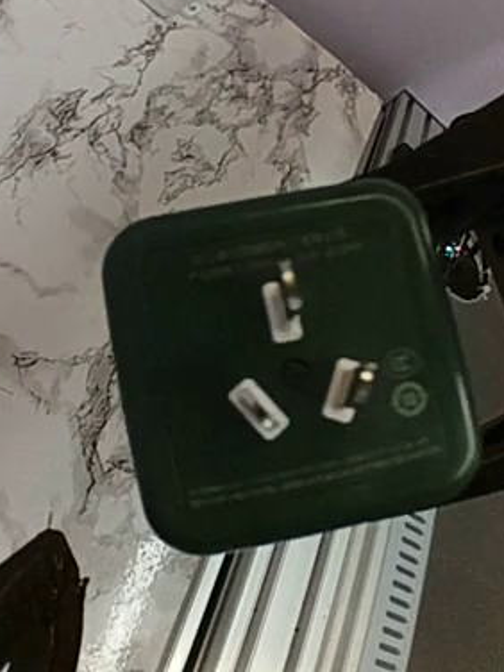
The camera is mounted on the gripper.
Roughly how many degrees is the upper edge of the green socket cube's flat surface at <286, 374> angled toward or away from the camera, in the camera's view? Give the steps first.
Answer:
Normal (right, down, forward): [-0.04, -0.10, -0.99]
Result: 2° away.
